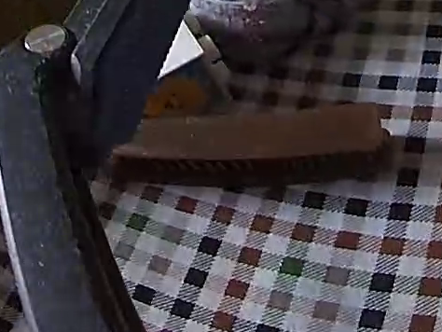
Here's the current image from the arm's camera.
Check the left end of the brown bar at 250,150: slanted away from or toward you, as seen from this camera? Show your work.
Ends: left 108,153; right 390,133
Axis, right to left (right, down, forward): (-0.93, 0.08, 0.36)
Result: away from me
